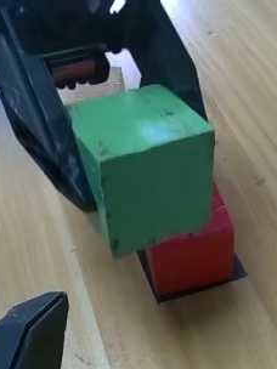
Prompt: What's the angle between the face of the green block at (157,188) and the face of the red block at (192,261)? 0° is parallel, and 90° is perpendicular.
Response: 12°

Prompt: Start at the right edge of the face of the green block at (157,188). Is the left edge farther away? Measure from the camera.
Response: no

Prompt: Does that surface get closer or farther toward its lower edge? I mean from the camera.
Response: farther

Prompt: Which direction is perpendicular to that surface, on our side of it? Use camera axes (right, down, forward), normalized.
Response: [0.34, 0.48, -0.81]

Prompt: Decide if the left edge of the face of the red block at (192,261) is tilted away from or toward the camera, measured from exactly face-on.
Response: toward

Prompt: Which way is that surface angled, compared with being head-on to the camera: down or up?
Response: down

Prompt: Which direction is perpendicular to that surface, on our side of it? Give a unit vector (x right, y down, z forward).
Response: [0.18, 0.61, -0.77]

